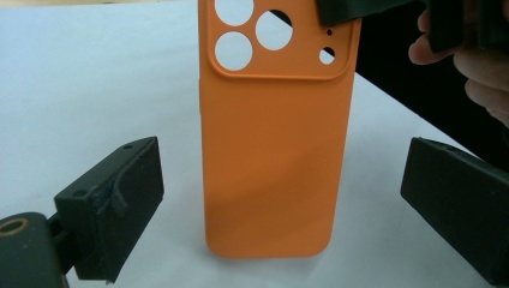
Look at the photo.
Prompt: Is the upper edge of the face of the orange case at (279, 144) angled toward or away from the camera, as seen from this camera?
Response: toward

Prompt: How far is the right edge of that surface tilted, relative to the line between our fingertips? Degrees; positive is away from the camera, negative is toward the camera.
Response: 5

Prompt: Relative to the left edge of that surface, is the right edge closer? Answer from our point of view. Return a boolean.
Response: false

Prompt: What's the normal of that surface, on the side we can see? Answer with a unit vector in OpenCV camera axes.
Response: [0.08, 0.31, -0.95]

